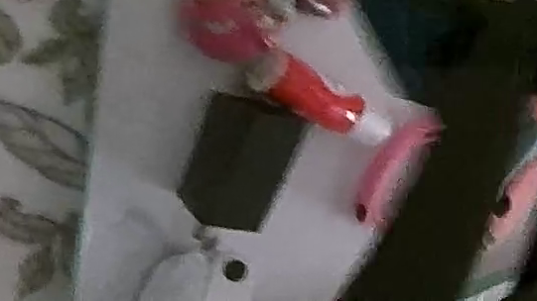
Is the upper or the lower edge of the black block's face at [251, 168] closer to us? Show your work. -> Normal (right, down, forward): [0.38, 0.30, -0.88]
Result: The upper edge.
